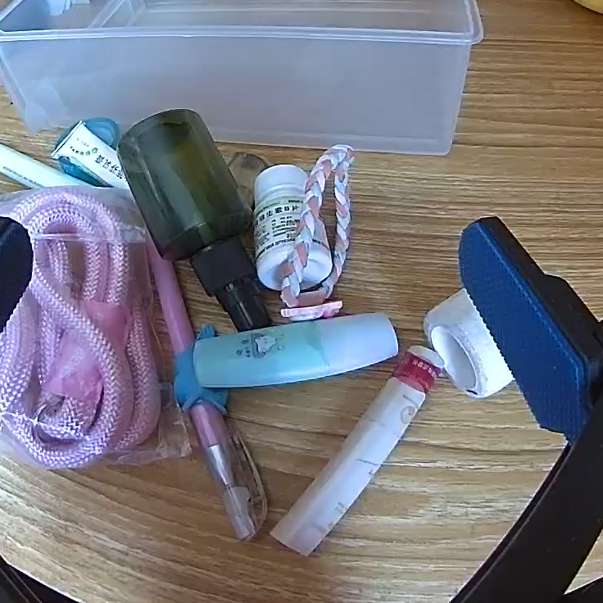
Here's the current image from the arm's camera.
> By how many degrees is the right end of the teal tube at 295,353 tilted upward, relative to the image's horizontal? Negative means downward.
11
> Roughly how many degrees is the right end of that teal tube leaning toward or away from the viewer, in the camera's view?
away from the viewer by 6 degrees
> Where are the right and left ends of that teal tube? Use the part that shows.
395,331 and 194,368
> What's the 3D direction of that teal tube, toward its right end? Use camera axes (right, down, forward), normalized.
x=0.98, y=-0.18, z=0.12
